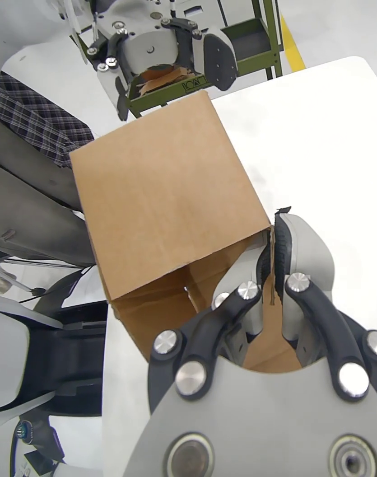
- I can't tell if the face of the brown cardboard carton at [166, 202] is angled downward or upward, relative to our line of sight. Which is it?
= up
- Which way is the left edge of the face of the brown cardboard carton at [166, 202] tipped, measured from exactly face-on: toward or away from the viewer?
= away
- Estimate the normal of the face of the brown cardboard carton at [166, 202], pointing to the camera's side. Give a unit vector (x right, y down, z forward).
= (-0.39, -0.12, -0.91)
